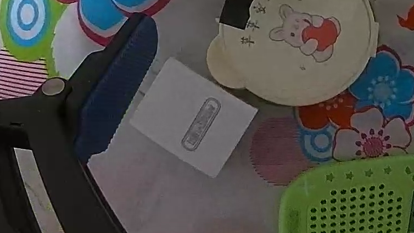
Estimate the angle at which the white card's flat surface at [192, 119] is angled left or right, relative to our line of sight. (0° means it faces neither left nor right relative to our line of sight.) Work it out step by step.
Normal (right, down, forward): x=-0.18, y=0.09, z=-0.98
Result: 13° left
